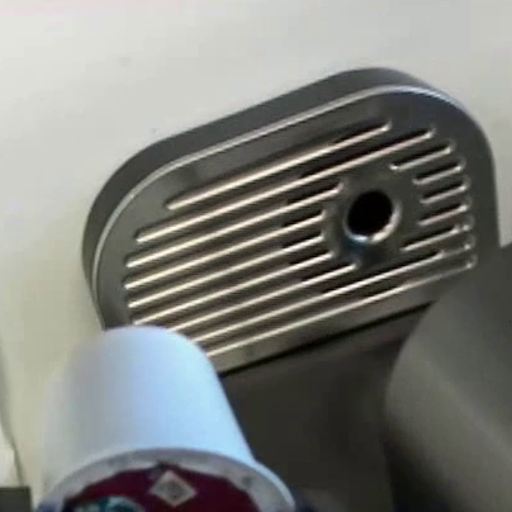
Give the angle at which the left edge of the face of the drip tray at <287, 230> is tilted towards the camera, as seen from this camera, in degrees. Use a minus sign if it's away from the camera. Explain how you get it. Normal (right, down, forward): [0.30, 0.37, -0.88]
Result: 20
